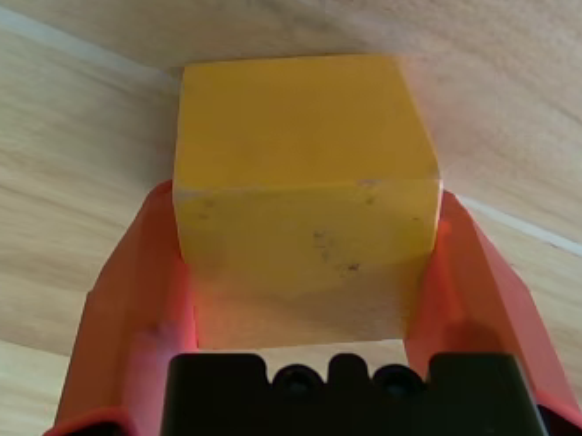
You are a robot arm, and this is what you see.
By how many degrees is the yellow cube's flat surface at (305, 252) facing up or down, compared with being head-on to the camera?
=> 47 degrees down.
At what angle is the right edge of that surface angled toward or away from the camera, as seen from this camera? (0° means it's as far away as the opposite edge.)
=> 5 degrees away from the camera.
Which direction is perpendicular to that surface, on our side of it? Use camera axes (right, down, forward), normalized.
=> x=0.05, y=0.70, z=-0.72
